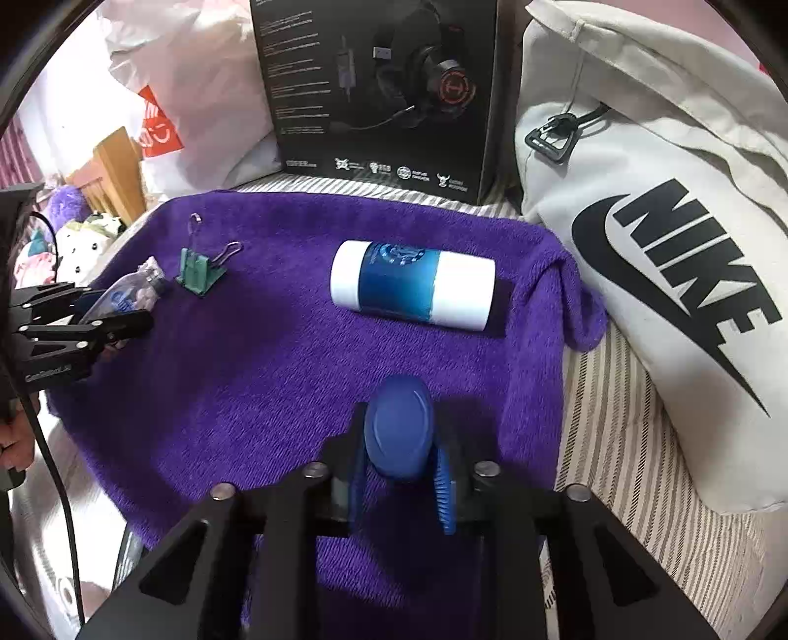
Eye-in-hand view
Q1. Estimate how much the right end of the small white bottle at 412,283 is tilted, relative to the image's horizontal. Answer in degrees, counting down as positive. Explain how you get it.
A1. Ends: right 491,303; left 332,267
Result: 13

